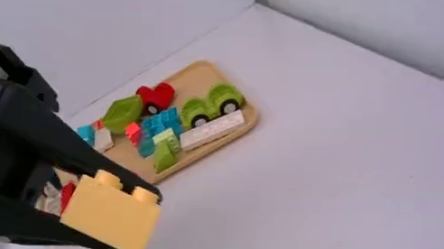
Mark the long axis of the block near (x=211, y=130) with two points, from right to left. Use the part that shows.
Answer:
(x=243, y=116) and (x=180, y=144)
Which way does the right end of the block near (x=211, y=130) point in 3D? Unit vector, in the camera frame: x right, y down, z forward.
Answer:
x=0.91, y=-0.40, z=-0.08
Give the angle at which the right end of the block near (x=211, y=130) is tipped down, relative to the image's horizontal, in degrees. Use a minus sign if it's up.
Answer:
-23
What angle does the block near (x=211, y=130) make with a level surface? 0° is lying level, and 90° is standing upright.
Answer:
1 deg
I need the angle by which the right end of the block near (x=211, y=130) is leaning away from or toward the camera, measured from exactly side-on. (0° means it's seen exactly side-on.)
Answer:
toward by 7 deg
